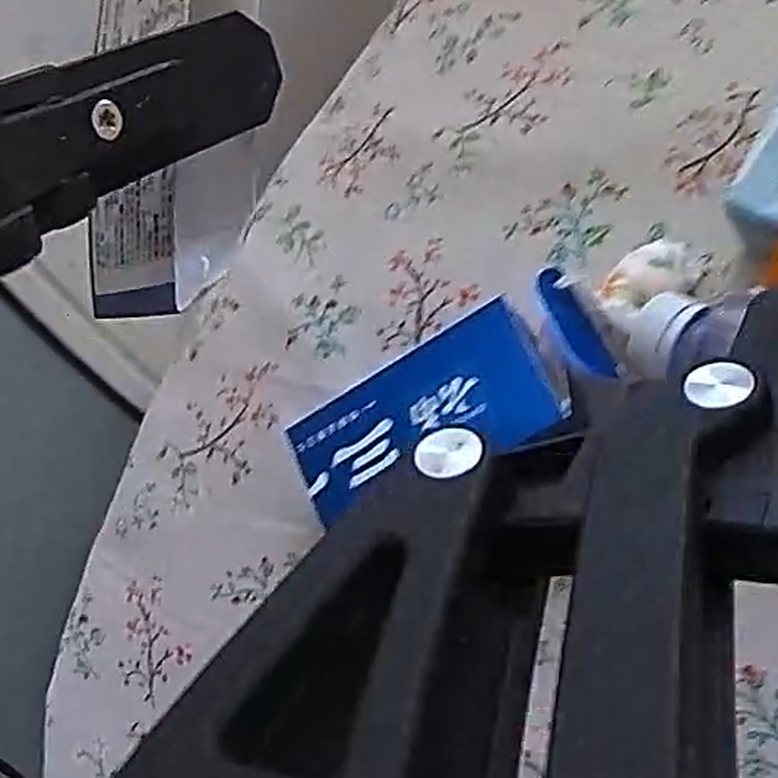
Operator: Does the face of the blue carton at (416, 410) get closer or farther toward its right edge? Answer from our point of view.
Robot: Closer.
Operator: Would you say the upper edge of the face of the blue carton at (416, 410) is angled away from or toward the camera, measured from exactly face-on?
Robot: Away.
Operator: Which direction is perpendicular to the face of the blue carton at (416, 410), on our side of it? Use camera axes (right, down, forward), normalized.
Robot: x=-0.52, y=-0.46, z=-0.72
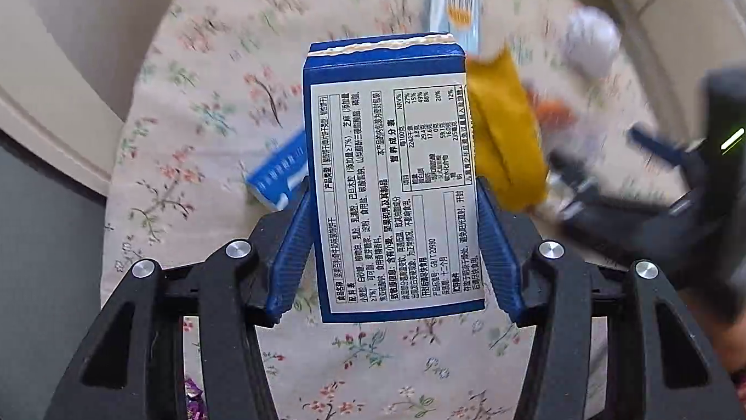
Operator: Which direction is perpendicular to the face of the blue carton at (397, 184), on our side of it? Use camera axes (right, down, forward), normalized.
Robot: x=-0.06, y=0.15, z=-0.99
